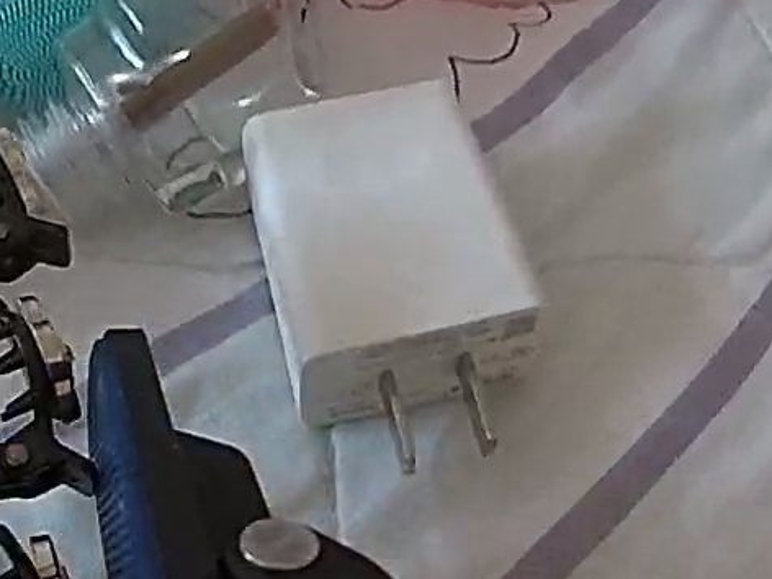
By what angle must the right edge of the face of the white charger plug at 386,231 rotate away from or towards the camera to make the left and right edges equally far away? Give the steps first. Normal (right, down, forward): (0.08, -0.56, -0.82)
Result: Turn it towards the camera by 6°.
